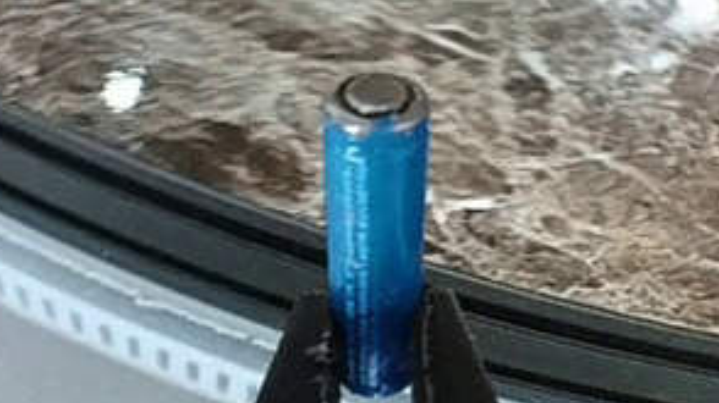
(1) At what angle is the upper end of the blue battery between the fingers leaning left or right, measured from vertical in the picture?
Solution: Left by 1 deg.
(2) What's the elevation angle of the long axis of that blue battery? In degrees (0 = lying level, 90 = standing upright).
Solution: 12 deg.
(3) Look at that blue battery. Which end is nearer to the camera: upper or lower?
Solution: The upper end.
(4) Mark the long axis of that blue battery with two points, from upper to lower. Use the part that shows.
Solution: (375, 74) and (380, 396)
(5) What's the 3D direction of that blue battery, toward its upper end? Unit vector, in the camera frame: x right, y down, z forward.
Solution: [-0.02, -0.78, -0.62]
